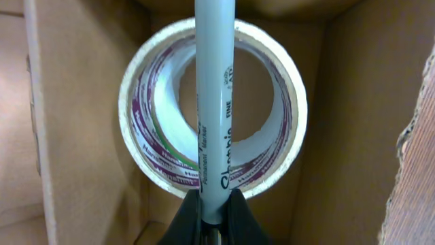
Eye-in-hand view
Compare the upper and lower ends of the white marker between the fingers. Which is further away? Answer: the lower end
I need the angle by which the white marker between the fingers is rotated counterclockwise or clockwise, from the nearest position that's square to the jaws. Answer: 0 degrees
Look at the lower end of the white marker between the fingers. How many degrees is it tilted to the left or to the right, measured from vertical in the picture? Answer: 0 degrees
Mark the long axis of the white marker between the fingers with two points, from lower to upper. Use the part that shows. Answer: 214,224 and 215,0
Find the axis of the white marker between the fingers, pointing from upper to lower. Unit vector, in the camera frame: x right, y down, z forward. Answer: (-0.01, 0.95, 0.30)
